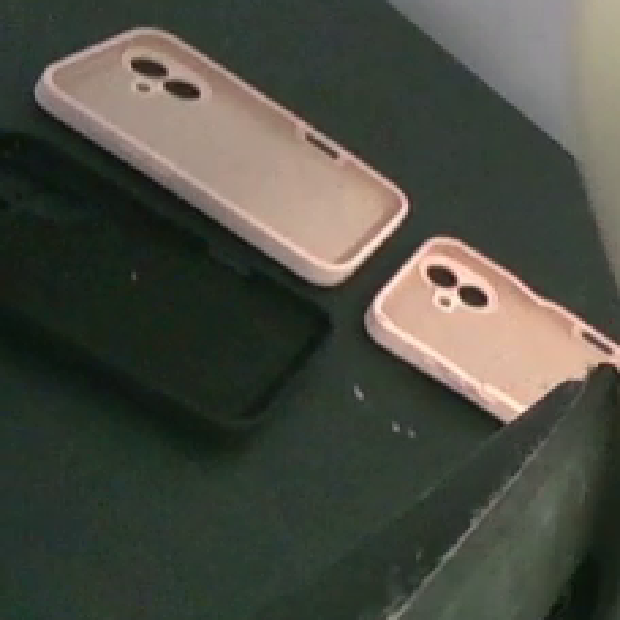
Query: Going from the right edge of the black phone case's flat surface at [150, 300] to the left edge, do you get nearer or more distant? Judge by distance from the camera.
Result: Nearer
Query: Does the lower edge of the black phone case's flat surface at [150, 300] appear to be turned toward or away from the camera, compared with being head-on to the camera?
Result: Toward
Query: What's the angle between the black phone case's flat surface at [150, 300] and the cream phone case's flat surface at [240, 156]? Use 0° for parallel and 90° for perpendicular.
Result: 1°
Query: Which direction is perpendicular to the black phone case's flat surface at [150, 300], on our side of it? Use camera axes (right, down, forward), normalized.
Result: x=0.38, y=-0.62, z=-0.68
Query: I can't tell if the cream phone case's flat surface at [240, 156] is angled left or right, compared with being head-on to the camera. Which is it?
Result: Right
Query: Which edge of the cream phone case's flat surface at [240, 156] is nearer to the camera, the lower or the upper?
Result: Lower
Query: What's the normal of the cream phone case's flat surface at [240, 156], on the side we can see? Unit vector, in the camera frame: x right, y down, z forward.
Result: x=0.36, y=-0.63, z=-0.68
